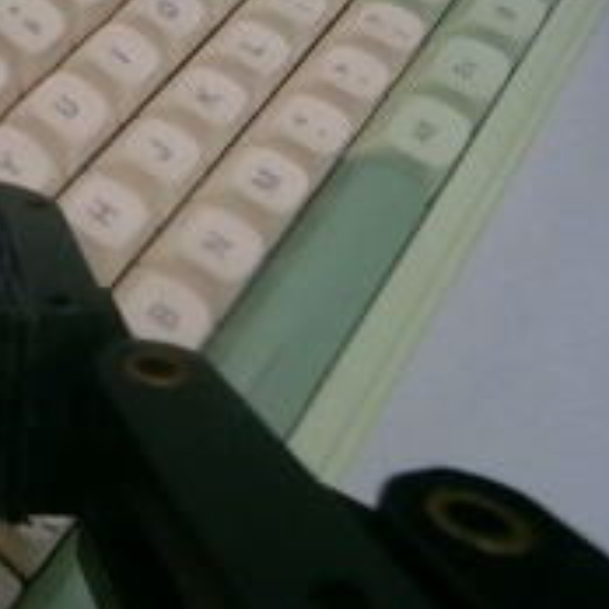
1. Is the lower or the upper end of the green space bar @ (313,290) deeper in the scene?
upper
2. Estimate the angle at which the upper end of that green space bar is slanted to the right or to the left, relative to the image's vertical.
33 degrees right
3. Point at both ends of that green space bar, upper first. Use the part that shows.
(394,166) and (237,407)
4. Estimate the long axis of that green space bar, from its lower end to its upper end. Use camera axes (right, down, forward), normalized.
[0.41, -0.68, 0.61]
